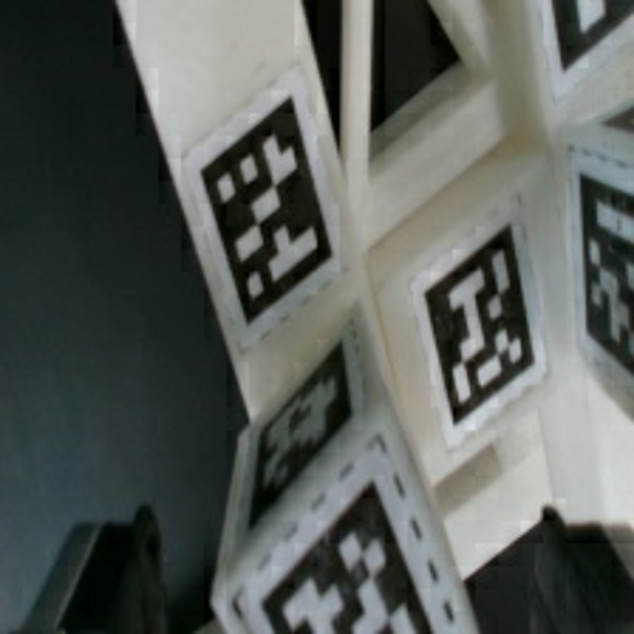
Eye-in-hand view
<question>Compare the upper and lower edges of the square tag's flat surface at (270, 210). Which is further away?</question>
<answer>Lower.</answer>
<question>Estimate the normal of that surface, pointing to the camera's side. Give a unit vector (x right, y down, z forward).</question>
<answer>(0.10, 0.32, -0.94)</answer>
